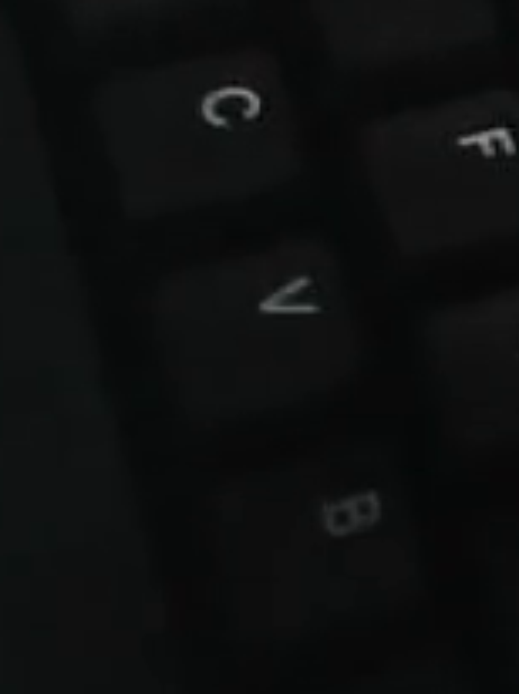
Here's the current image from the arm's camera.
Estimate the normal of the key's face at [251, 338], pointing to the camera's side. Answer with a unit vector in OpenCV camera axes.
[-0.09, -0.26, -0.96]
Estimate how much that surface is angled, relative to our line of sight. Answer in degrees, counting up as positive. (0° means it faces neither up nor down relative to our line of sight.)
15
